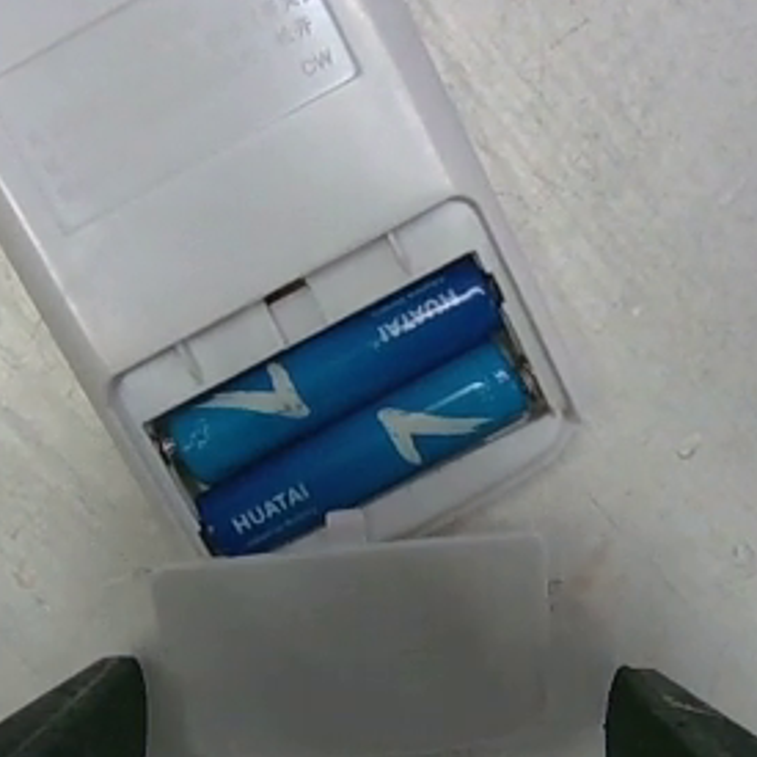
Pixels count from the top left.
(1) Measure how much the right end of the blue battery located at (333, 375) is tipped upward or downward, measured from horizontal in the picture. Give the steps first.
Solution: Ends: right (498, 291); left (170, 458)
Result: 27° upward
